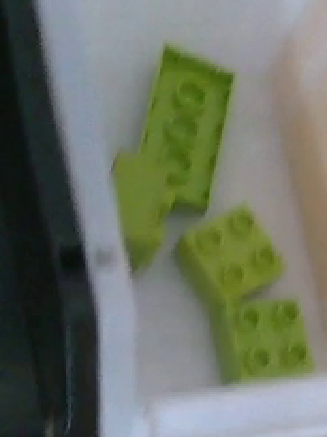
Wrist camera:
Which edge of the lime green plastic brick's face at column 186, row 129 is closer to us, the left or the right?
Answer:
the left edge
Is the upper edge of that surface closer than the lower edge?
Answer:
nope
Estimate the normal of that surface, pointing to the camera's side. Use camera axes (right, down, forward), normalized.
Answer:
[0.26, -0.38, -0.89]
